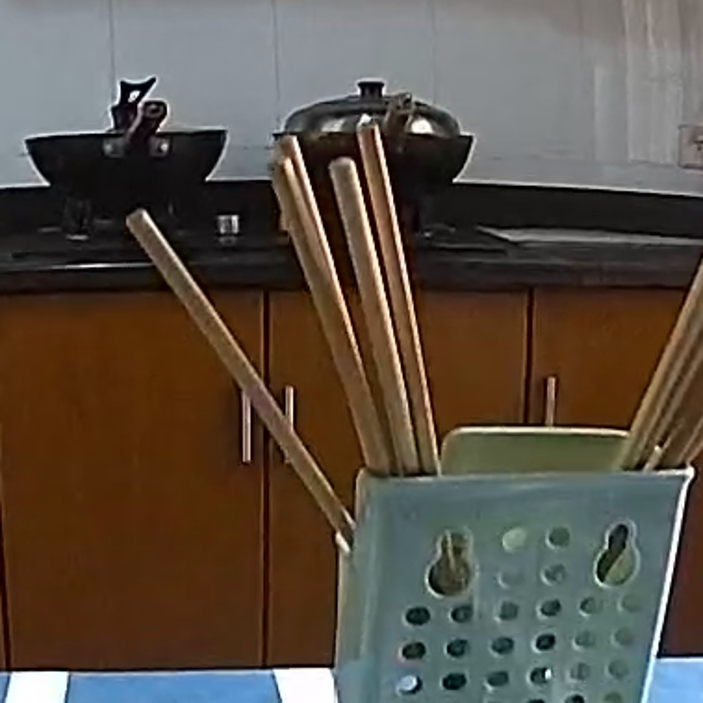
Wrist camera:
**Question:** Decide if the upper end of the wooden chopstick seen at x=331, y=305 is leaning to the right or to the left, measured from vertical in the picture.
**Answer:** left

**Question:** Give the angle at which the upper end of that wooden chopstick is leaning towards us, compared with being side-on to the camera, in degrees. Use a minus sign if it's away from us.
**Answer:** 30

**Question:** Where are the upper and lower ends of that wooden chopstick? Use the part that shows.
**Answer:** x=276, y=138 and x=381, y=474

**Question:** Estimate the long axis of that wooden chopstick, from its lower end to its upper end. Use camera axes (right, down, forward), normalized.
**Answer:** [-0.24, -0.82, -0.52]

